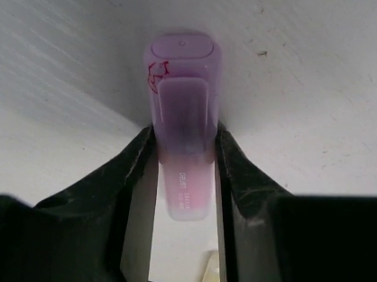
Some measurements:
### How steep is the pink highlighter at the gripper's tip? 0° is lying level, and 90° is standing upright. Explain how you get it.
Ends: upper column 183, row 34; lower column 188, row 220
Axis, lower to upper (right, down, forward): [-0.01, -0.58, -0.82]
Up: [-0.03, 0.82, -0.56]
Result: 1°.

